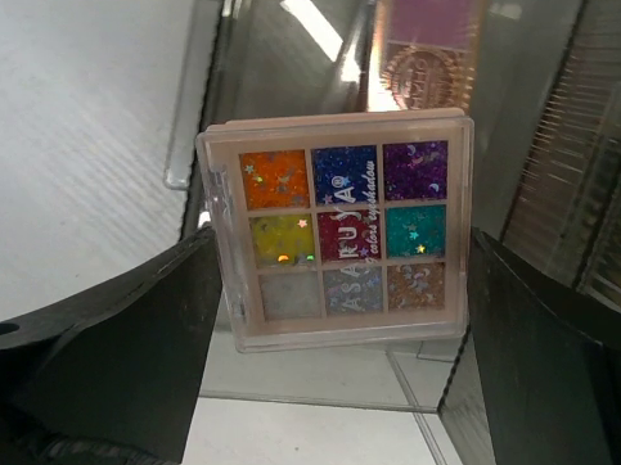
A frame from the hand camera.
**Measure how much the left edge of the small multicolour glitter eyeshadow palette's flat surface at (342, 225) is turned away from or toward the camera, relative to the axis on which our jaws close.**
3 degrees toward the camera.

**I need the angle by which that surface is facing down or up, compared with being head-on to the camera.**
30 degrees down.

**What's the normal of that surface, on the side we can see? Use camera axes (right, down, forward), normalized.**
[-0.04, 0.51, -0.86]

